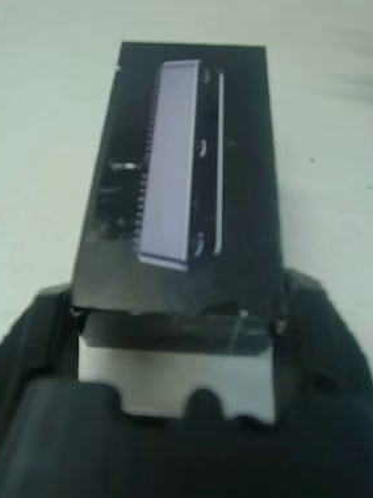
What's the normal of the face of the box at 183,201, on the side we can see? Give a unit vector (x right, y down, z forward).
(0.01, -0.60, -0.80)
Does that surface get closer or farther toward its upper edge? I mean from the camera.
farther
